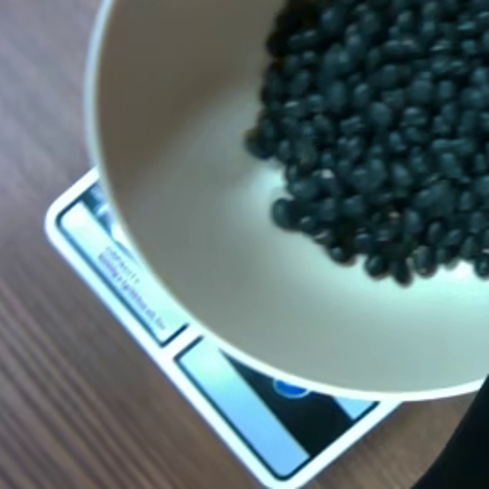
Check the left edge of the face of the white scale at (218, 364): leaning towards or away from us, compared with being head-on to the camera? Away.
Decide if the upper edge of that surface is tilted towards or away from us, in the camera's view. Towards.
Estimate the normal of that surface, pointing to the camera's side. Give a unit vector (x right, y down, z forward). [-0.46, 0.15, -0.88]
